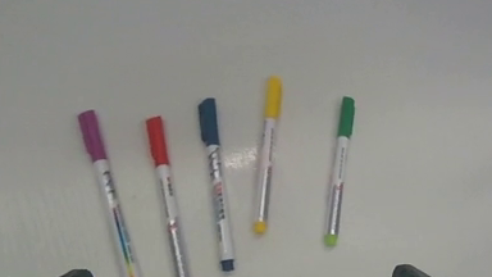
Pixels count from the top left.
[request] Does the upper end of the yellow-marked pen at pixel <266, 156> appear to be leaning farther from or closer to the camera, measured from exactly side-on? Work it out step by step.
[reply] Ends: upper <275, 77>; lower <258, 233>
Axis, lower to upper (right, down, forward): [0.11, -0.89, 0.44]
Result: Farther.
